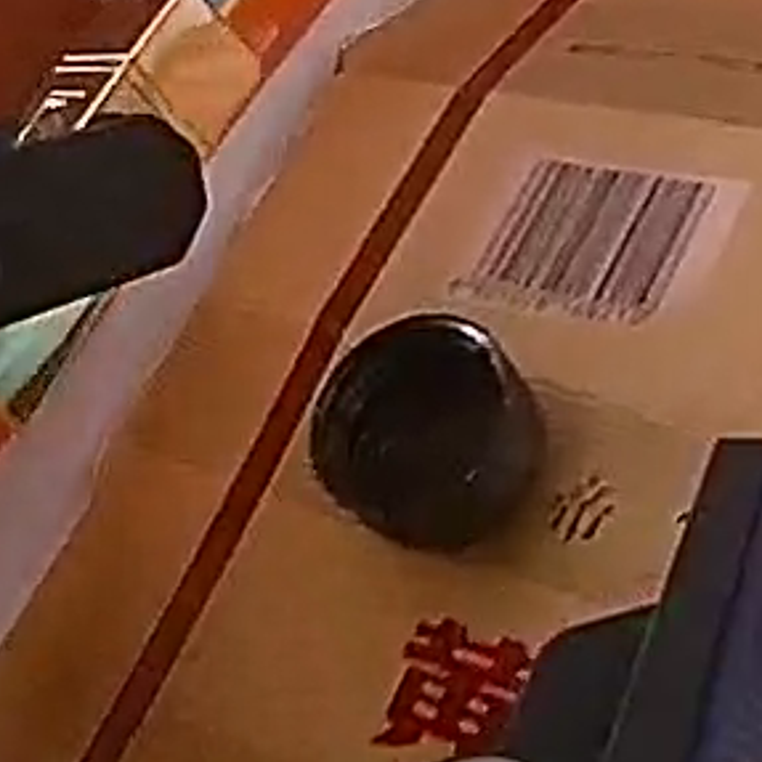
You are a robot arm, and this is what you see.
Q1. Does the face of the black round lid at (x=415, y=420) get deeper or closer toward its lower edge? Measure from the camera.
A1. closer

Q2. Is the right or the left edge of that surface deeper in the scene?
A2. the left edge

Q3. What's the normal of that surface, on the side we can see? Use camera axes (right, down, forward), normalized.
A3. (-0.50, -0.41, -0.76)

